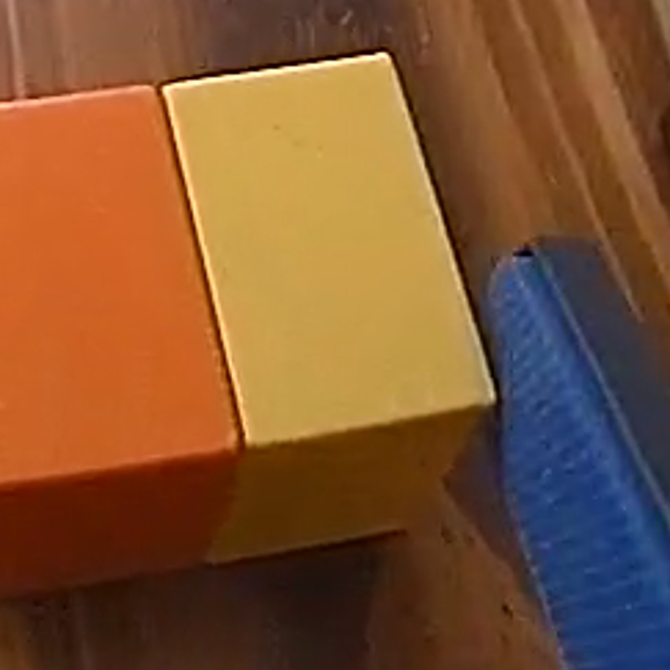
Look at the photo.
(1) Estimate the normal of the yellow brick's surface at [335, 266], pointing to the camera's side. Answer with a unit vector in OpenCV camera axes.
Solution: (0.17, -0.39, -0.91)
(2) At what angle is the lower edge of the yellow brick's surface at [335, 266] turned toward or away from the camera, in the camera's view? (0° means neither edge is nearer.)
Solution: Toward by 26 deg.
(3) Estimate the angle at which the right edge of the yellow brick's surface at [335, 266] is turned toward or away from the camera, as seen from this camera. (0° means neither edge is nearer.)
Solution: Away by 11 deg.
